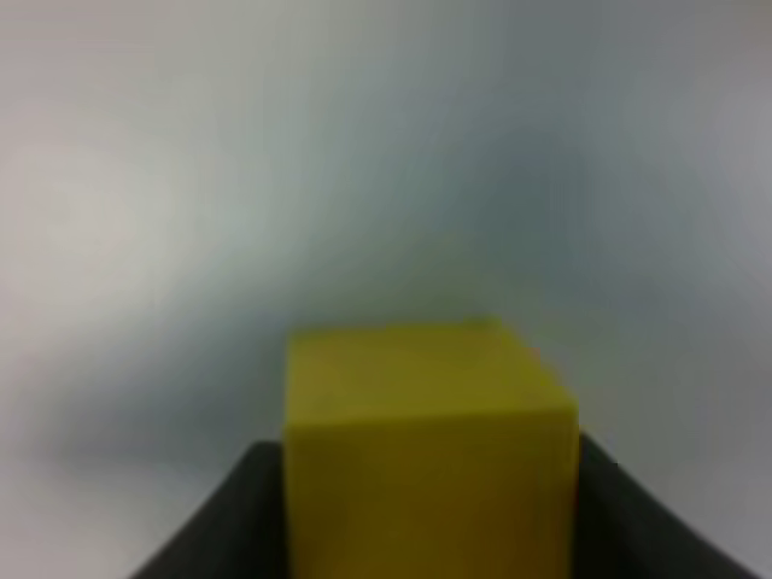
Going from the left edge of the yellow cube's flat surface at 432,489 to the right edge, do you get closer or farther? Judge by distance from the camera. farther
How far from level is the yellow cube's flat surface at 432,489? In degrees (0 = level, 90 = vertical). 4 deg
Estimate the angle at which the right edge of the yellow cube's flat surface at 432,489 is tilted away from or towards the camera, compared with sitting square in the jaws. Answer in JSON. {"direction": "away", "degrees": 4}
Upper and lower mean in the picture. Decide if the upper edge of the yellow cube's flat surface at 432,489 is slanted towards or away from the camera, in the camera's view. towards
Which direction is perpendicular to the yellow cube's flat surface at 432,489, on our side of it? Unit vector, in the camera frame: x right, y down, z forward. [0.07, 0.19, -0.98]
